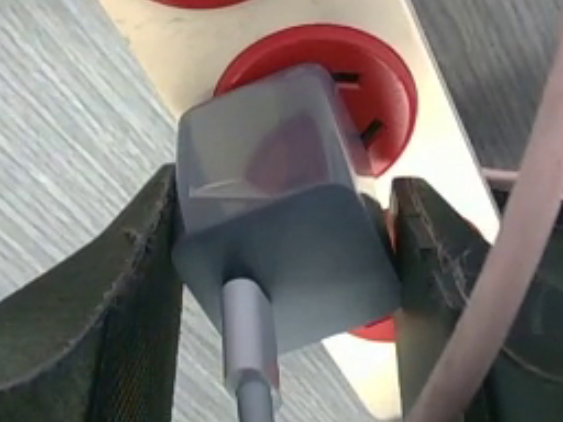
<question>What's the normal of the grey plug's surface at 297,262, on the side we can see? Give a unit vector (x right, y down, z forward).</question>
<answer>(0.10, 0.61, -0.79)</answer>
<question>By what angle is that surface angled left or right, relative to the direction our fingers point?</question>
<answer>7° right</answer>
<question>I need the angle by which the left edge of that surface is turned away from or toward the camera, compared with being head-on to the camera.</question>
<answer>9° toward the camera</answer>
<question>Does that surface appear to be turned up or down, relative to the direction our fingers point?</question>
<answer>Up</answer>
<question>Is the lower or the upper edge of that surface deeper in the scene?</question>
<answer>The lower edge</answer>
